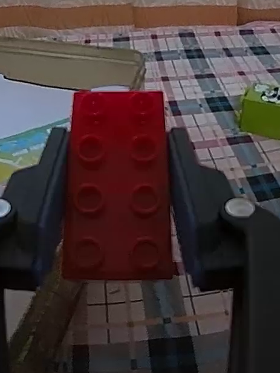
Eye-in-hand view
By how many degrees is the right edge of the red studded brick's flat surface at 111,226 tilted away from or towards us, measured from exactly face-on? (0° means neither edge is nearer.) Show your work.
Normal (right, down, forward): [0.07, -0.24, -0.97]
Result: 0 degrees

